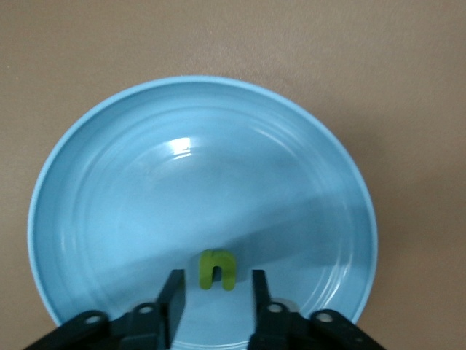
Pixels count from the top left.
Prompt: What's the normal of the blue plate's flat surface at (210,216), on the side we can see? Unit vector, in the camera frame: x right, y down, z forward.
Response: [-0.03, 0.15, -0.99]

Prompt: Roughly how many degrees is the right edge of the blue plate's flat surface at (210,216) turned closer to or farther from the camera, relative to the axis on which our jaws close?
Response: Closer to the camera by 1°.

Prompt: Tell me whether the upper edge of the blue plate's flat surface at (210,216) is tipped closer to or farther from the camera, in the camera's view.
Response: Closer to the camera.

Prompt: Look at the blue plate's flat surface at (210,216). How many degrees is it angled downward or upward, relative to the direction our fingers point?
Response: Downward by 4°.

